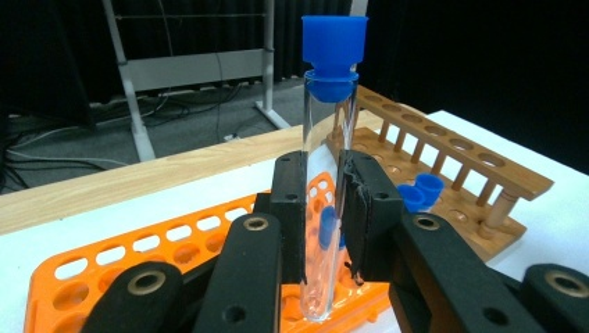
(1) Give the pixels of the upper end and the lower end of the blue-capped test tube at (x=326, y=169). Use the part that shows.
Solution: (x=333, y=17) and (x=319, y=321)
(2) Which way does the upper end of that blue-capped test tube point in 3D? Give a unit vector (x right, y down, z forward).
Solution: x=-0.01, y=-0.90, z=-0.44
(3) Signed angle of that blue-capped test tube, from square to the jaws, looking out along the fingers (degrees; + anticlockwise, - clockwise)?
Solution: 0
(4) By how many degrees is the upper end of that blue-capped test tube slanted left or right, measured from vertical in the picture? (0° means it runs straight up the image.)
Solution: Right by 3 degrees.
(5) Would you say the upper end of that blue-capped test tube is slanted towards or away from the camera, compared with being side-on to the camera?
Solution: Towards.
